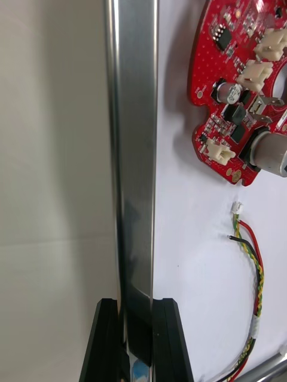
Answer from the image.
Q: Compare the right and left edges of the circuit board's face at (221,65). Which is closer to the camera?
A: Left
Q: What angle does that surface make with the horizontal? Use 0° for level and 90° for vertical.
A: 2°
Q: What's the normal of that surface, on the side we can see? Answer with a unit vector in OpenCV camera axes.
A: (0.33, 0.36, -0.87)
